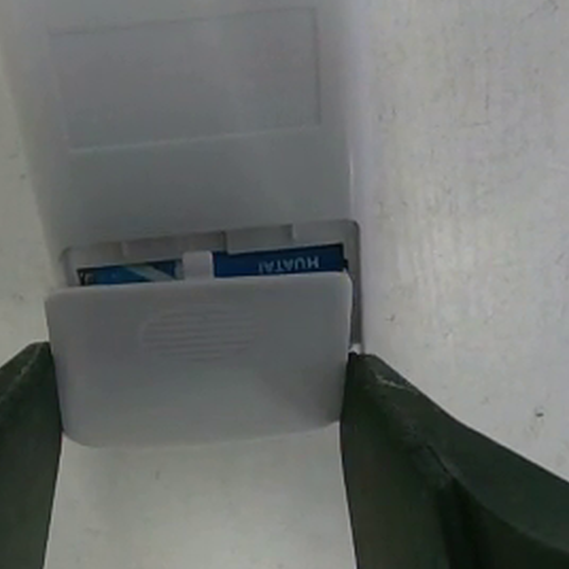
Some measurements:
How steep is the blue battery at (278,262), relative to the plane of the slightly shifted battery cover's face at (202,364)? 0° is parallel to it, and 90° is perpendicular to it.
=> 4 deg
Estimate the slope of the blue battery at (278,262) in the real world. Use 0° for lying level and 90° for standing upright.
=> 5 deg
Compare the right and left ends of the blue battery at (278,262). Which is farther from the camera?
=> the right end
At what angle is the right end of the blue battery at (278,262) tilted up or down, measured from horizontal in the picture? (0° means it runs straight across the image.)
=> 4 deg up
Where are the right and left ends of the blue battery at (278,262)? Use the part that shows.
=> (344,257) and (213,267)
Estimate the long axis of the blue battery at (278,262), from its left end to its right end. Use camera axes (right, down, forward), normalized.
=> [0.99, -0.08, 0.15]
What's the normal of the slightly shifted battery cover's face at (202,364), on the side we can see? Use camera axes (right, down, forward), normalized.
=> [0.11, 0.46, -0.88]
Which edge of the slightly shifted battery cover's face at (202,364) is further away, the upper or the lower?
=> the lower edge
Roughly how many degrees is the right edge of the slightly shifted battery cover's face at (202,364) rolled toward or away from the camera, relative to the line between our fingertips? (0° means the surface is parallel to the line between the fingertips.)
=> 2 deg away from the camera
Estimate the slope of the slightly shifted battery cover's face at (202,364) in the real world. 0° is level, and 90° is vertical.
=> 5 deg
